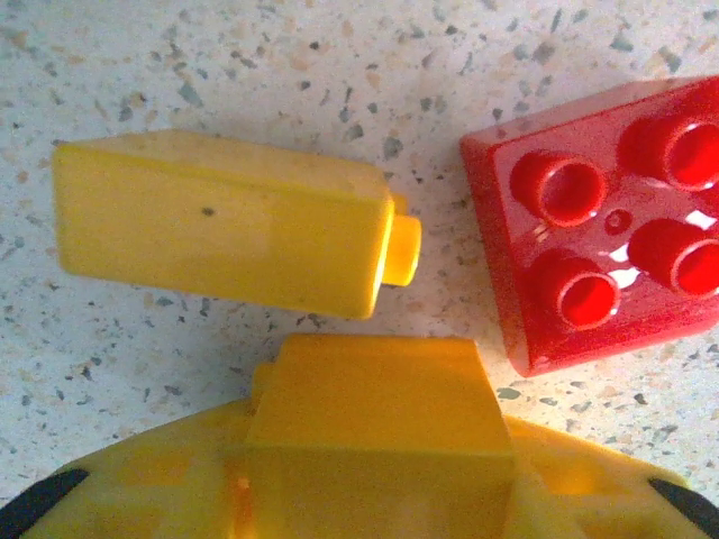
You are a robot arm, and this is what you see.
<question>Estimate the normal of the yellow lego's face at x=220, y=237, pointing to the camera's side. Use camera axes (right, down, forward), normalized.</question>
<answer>[0.00, 0.37, -0.93]</answer>
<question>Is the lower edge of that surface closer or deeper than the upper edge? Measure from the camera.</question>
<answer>Deeper</answer>
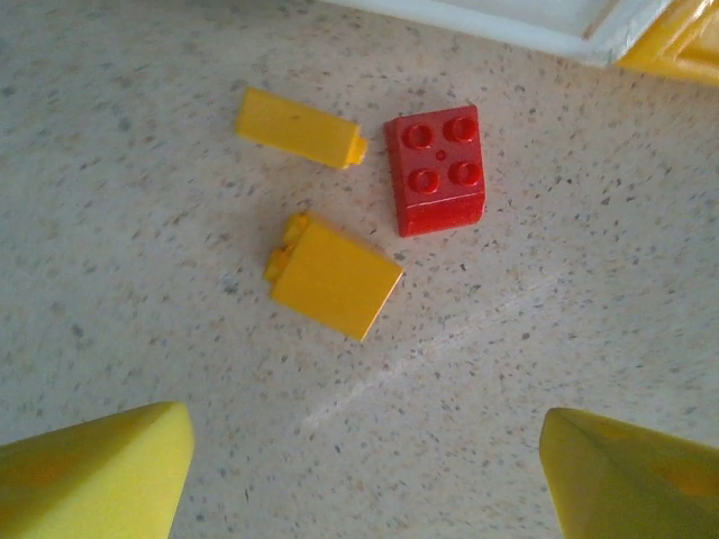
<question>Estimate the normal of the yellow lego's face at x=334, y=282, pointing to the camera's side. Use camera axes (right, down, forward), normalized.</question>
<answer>[0.12, 0.25, -0.96]</answer>
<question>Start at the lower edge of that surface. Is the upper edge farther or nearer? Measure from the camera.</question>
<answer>Nearer</answer>
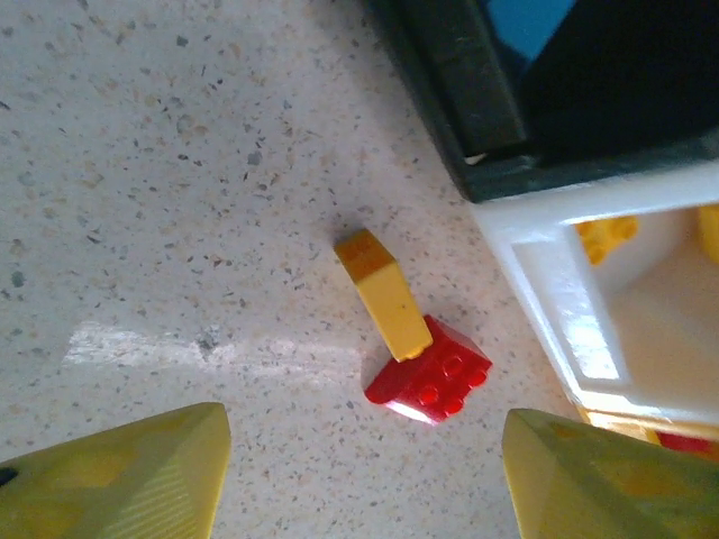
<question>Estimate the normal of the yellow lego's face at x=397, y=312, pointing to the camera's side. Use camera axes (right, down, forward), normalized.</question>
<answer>[0.28, 0.41, -0.87]</answer>
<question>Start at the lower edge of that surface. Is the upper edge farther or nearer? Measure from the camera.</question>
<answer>Nearer</answer>
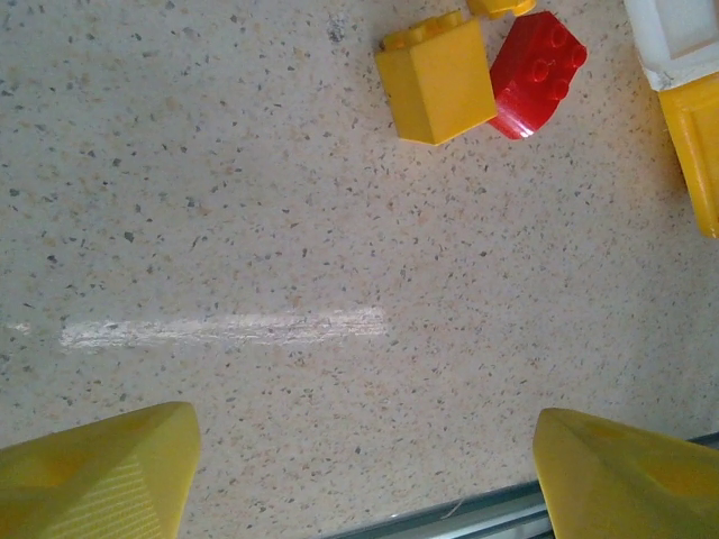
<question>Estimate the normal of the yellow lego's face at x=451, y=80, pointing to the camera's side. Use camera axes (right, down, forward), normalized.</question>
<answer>[0.37, 0.33, -0.87]</answer>
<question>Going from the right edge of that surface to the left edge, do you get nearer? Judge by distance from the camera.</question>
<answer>Yep</answer>
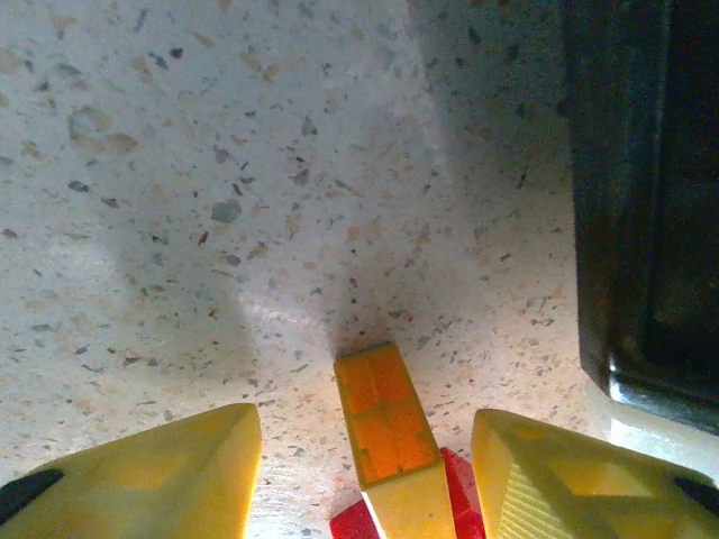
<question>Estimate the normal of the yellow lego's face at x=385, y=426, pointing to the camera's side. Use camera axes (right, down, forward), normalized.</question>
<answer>[-0.19, -0.77, -0.62]</answer>
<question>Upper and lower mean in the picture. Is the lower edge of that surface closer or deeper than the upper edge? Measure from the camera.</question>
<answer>Closer</answer>
